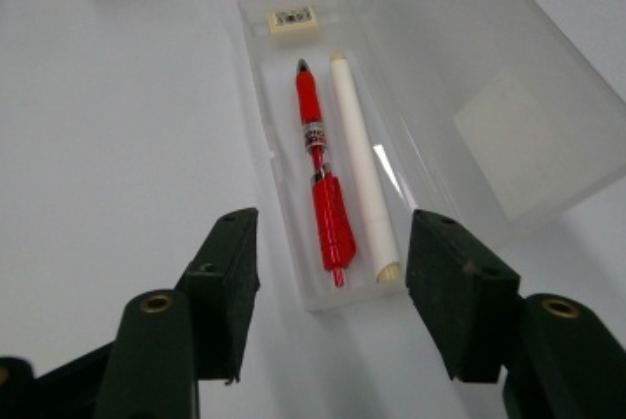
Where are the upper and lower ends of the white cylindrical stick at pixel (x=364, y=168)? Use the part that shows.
(x=335, y=53) and (x=391, y=280)

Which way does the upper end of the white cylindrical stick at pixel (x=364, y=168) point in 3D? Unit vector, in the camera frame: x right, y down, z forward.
x=-0.13, y=-0.87, z=0.48

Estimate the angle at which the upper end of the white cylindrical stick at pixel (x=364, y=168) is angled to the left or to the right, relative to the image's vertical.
left by 14 degrees

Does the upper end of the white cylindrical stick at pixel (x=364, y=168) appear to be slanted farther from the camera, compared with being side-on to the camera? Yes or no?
yes

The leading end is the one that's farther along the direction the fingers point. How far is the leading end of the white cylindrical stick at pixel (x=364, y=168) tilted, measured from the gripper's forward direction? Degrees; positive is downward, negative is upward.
-43

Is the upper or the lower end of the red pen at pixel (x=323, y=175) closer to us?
lower

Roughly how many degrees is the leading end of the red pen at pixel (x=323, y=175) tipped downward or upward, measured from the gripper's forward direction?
up by 43 degrees

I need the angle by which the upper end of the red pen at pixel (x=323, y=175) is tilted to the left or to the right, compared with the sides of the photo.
left by 12 degrees

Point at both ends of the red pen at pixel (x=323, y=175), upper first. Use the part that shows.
(x=299, y=60) and (x=345, y=286)

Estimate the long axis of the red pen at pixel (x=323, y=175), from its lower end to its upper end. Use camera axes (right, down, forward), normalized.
x=-0.16, y=-0.87, z=0.47

